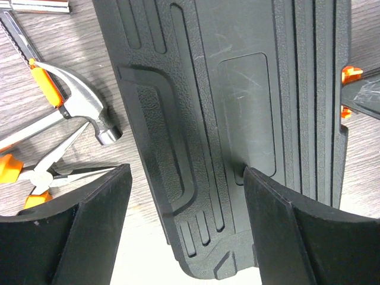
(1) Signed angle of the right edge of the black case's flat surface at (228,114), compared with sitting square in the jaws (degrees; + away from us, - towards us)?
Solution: 10
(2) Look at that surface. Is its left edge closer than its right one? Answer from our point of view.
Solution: yes
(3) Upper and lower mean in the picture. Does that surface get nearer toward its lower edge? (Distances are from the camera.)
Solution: no
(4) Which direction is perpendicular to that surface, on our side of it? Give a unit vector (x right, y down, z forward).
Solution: (0.18, 0.31, -0.93)
